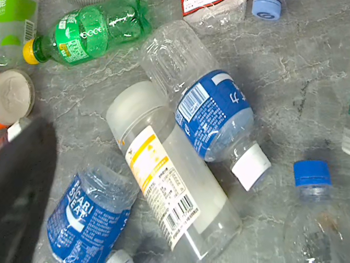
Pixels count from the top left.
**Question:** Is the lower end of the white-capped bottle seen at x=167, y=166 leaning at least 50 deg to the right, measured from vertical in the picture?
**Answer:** no

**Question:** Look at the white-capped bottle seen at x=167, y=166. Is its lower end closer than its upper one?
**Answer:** yes

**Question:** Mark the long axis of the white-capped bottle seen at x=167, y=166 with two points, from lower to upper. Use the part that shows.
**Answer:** x=217, y=256 and x=125, y=89

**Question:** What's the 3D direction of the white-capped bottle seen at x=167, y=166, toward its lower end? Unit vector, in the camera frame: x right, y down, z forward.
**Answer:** (0.56, 0.76, -0.33)

